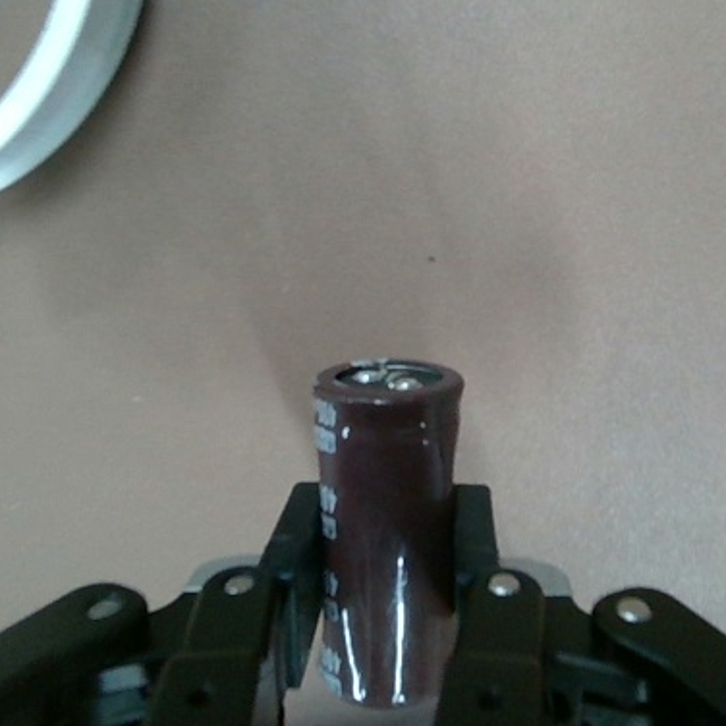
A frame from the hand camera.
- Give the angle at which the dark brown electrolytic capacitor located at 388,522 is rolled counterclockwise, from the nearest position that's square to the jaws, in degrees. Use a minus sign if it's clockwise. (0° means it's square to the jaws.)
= 0
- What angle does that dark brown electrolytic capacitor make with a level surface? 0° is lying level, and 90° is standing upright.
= 0 degrees
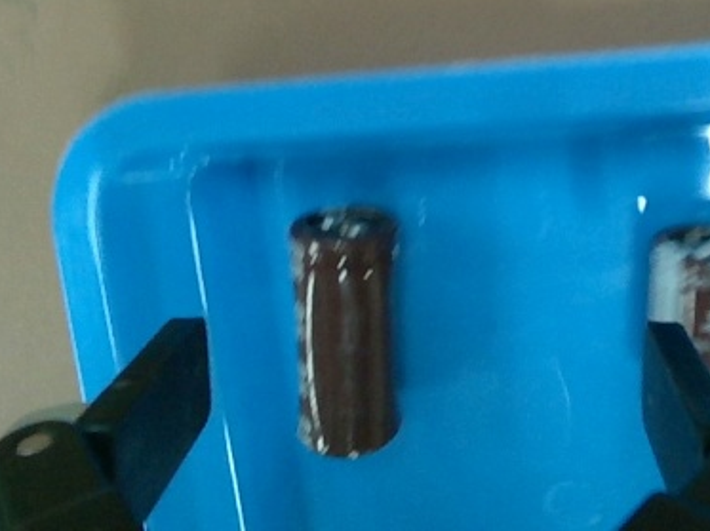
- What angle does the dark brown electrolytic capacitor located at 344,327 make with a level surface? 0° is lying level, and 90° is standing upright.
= 4 degrees
